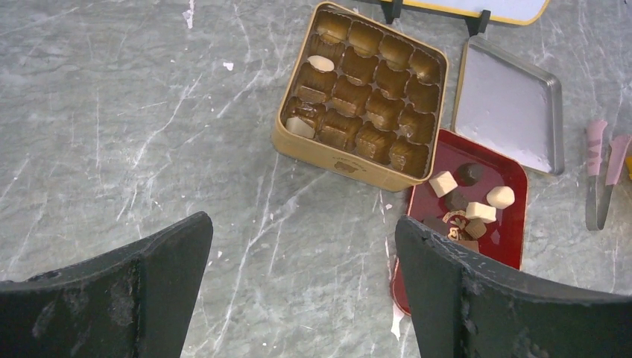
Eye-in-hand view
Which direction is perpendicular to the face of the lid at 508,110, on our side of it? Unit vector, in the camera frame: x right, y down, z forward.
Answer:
[0.27, -0.25, -0.93]
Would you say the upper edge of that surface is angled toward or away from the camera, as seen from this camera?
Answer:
away
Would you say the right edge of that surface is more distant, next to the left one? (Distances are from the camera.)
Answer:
yep
